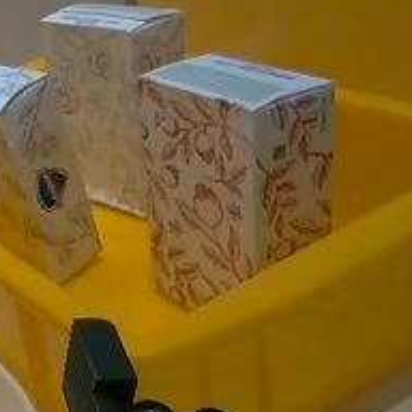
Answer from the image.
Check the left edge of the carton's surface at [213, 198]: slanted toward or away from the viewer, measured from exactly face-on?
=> away from the viewer
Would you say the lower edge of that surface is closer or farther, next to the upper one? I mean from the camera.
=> farther
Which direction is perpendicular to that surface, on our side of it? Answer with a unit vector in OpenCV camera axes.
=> [-0.72, 0.32, -0.62]
